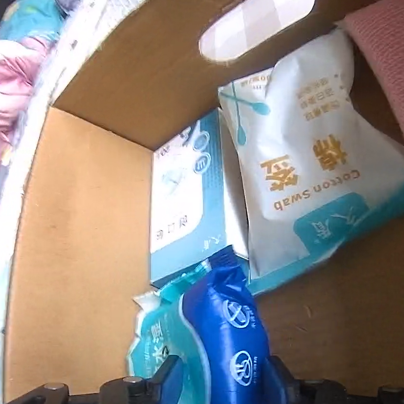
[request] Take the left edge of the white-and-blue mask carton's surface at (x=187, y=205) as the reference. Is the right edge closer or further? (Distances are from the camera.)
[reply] Closer
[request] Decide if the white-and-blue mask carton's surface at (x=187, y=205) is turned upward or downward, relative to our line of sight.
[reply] Upward
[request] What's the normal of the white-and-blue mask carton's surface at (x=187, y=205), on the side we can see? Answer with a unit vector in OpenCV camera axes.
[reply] [-0.70, -0.36, -0.62]
